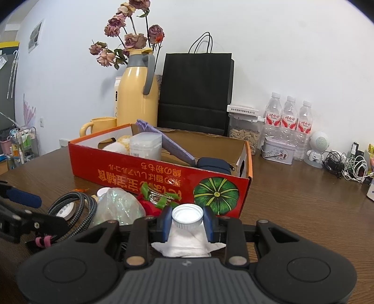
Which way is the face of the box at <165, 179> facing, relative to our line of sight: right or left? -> Left
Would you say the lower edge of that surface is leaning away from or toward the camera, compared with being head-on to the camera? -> Away from the camera
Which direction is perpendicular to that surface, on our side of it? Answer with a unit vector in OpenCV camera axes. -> [-0.30, 0.31, -0.90]
